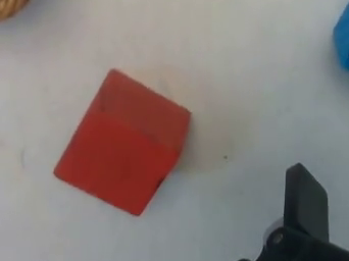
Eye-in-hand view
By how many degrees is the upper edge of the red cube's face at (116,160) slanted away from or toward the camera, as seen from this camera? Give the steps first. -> Normal (right, down, forward): (-0.12, 0.46, -0.88)
Result: 31 degrees toward the camera
